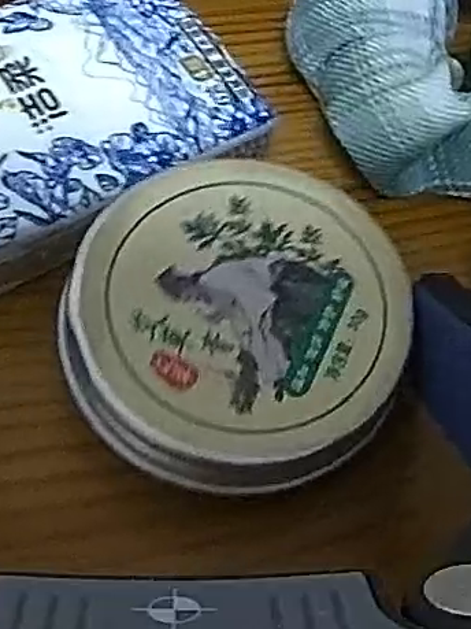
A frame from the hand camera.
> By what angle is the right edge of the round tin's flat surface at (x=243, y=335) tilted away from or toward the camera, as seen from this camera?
Away from the camera by 5 deg
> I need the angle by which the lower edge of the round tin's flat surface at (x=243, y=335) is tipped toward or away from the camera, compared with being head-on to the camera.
Toward the camera by 18 deg
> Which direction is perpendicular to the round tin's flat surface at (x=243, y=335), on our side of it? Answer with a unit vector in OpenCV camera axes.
x=0.08, y=-0.33, z=-0.94
